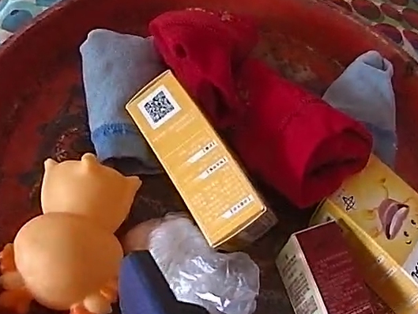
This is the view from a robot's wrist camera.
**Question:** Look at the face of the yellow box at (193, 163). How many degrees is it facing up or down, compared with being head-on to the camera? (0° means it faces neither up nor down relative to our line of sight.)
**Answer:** Up by 14 deg.

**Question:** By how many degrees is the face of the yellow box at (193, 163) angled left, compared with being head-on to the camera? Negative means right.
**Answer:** 17

